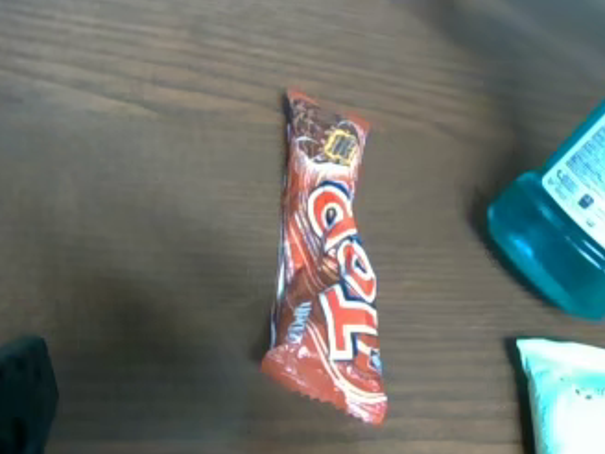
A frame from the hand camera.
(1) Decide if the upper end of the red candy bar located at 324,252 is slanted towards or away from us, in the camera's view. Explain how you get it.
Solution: Ends: upper 324,90; lower 324,426
Axis, lower to upper (right, down, forward): (0.02, -0.78, 0.62)
Result: Away
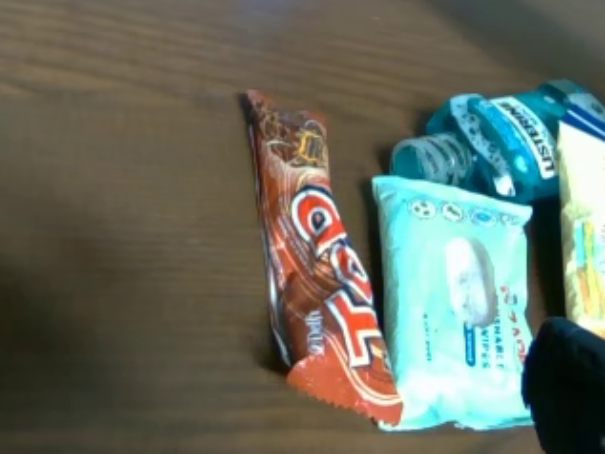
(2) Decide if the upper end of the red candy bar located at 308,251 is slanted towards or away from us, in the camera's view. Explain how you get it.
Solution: Ends: upper 268,86; lower 352,434
Axis, lower to upper (right, down, forward): (-0.20, -0.83, 0.51)
Result: Away
